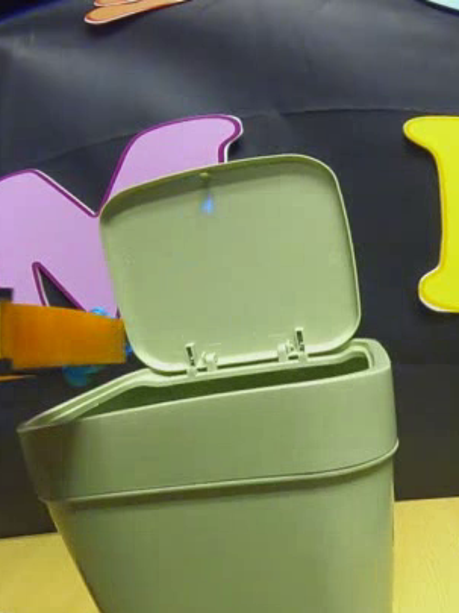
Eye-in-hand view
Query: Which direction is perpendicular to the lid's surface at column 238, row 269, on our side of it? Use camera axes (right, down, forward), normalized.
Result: (-0.23, 0.03, -0.97)
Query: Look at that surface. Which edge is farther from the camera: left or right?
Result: left
